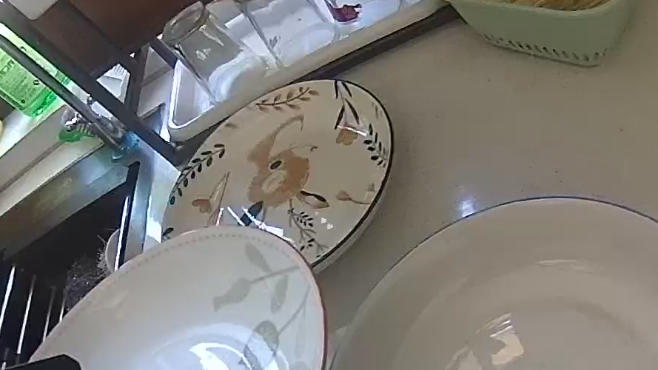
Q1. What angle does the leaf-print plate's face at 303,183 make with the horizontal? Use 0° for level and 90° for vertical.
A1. 1 degree.

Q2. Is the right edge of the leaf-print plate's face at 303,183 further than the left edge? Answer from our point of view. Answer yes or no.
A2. No.

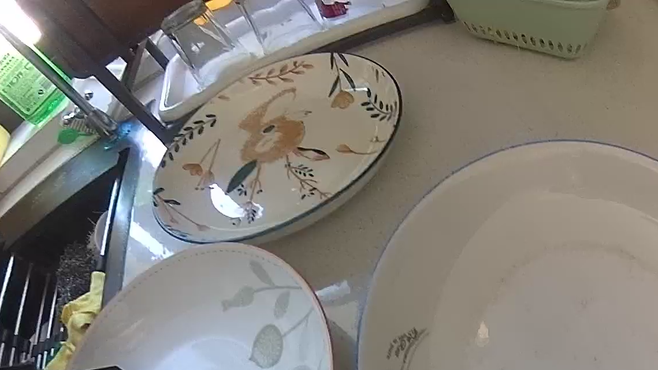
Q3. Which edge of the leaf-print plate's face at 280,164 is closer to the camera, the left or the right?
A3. The right edge.

